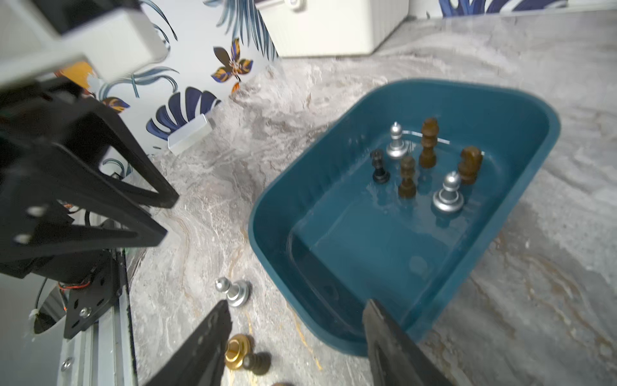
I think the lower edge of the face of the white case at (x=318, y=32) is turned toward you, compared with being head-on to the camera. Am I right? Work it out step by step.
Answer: Normal (right, down, forward): (-0.56, 0.78, -0.29)
Result: no
